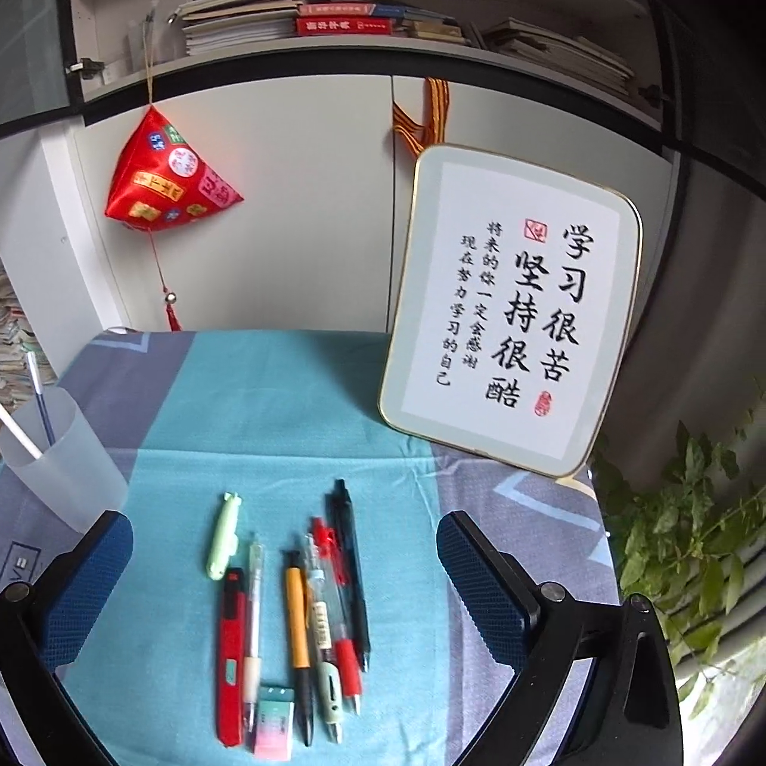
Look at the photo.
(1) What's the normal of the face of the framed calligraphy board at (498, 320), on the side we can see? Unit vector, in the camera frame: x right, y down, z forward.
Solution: [-0.22, 0.24, -0.95]
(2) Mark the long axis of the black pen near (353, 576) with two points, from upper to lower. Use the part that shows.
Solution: (337, 479) and (367, 672)
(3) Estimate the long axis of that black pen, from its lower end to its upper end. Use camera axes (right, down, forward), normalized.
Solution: [-0.25, -0.65, 0.72]
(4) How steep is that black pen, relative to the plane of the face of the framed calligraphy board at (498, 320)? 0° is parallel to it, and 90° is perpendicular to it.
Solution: 52°
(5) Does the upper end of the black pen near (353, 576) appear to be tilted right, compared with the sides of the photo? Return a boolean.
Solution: false
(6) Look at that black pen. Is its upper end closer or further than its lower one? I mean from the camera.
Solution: further
